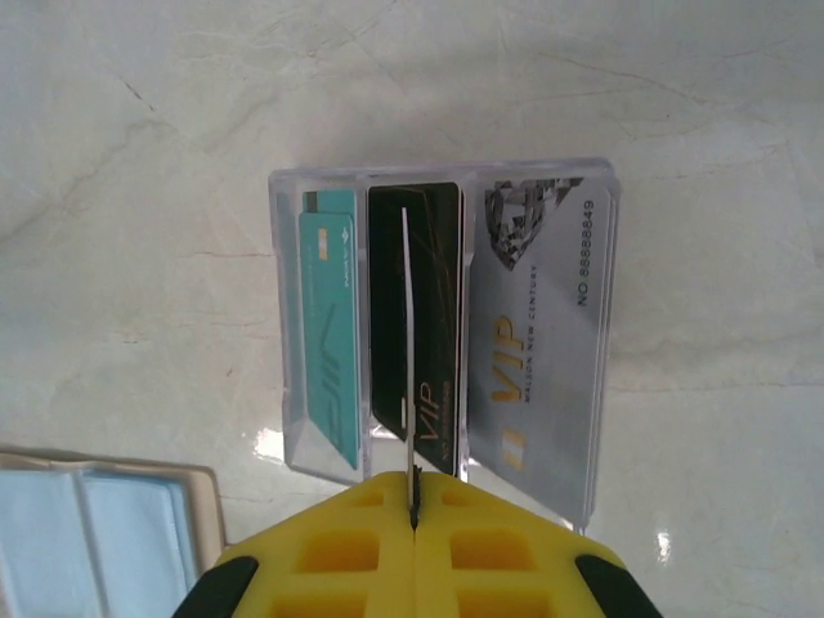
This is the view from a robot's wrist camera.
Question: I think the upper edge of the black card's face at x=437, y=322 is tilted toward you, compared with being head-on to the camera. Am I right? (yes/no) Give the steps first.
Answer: Normal (right, down, forward): x=-0.63, y=0.16, z=-0.76
Result: Yes.

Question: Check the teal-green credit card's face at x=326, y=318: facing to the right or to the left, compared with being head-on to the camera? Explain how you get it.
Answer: Normal (right, down, forward): x=-0.85, y=0.10, z=-0.52
Result: Left.

